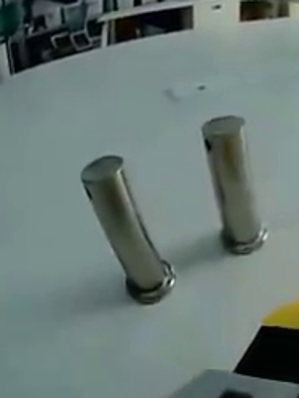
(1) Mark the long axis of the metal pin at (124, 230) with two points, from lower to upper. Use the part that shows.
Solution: (161, 299) and (96, 159)
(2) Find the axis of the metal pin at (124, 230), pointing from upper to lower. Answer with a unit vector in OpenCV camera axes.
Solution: x=0.30, y=0.80, z=0.51
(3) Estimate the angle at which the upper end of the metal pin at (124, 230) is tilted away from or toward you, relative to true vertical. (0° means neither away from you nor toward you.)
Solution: 1° away.
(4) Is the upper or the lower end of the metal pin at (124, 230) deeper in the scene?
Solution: Lower.
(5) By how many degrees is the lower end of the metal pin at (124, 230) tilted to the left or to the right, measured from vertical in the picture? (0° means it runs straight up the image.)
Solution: 25° right.
